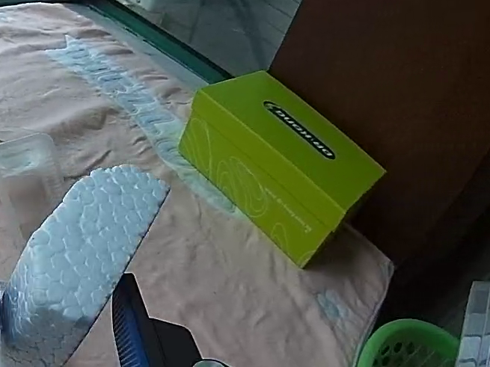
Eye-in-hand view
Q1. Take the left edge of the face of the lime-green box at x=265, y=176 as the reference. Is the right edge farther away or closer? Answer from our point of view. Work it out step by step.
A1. Normal (right, down, forward): [-0.56, 0.30, -0.77]
Result: closer

